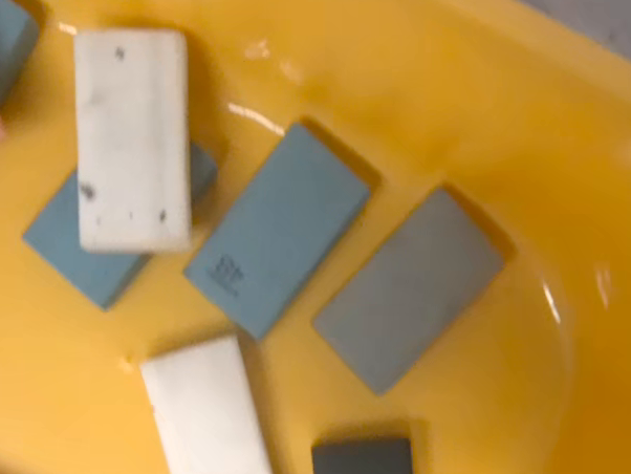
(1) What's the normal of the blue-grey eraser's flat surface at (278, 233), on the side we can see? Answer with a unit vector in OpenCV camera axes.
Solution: [0.10, -0.11, -0.99]
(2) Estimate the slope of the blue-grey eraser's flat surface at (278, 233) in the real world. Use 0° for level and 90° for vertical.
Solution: 3 degrees
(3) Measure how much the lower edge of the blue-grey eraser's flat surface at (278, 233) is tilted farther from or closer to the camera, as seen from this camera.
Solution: 7 degrees closer
